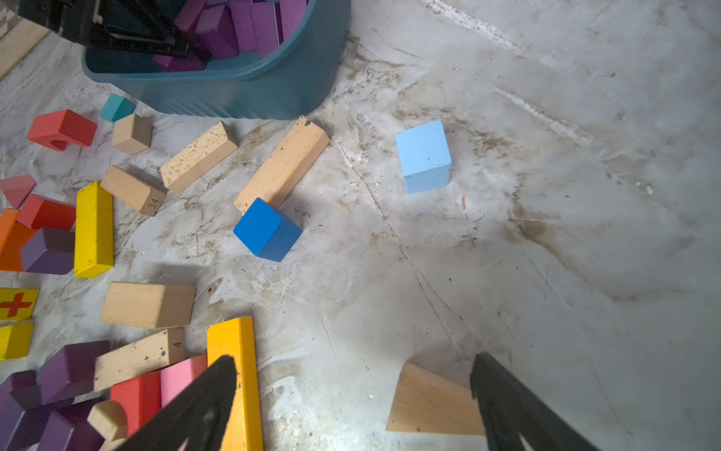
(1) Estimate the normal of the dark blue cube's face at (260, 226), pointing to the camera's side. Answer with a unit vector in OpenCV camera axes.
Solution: [-0.21, -0.24, -0.95]
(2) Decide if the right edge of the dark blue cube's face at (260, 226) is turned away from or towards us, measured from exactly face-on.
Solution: Towards us
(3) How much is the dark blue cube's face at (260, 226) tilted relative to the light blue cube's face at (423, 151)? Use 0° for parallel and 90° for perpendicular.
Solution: 4°
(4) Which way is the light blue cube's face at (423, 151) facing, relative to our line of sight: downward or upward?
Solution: Upward
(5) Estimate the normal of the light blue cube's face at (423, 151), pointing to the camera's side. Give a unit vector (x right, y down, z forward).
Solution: [-0.27, -0.21, -0.94]
